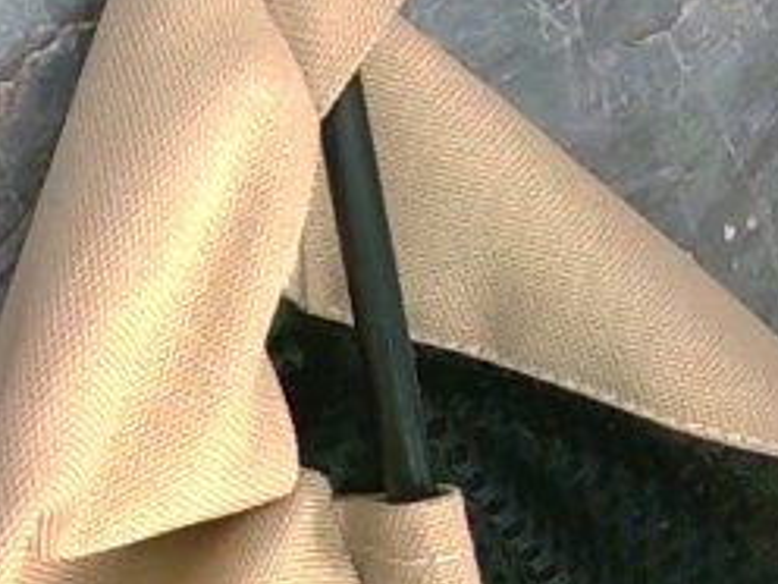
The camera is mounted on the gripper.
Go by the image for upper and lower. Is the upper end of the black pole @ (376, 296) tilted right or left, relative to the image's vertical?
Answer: left
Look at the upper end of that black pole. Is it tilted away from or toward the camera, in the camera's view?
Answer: away
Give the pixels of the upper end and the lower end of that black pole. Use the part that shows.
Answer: (334, 85) and (416, 500)
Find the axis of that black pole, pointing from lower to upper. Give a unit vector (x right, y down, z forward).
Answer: x=-0.21, y=-0.96, z=0.16
